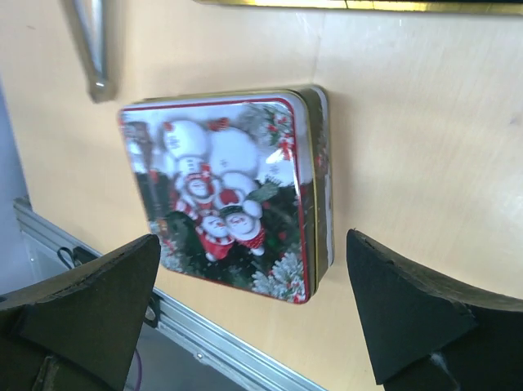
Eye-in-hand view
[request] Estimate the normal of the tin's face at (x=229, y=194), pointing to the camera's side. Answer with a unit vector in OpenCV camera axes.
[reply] x=-0.47, y=0.38, z=-0.79
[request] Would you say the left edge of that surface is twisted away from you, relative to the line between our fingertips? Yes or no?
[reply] Yes.
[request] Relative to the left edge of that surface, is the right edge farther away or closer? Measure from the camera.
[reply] Closer.
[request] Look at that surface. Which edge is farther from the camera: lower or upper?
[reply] The lower edge.
